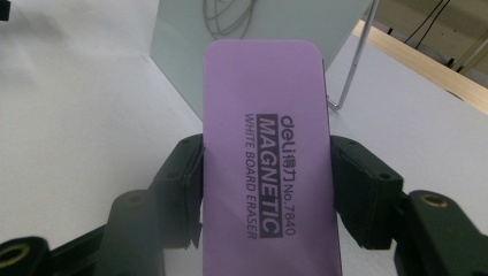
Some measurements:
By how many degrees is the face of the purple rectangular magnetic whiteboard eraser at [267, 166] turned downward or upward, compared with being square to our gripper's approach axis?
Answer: Upward by 27°.
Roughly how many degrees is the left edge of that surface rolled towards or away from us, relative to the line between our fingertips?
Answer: 0°.
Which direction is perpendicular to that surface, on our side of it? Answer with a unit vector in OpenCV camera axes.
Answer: (0.02, -0.16, -0.99)
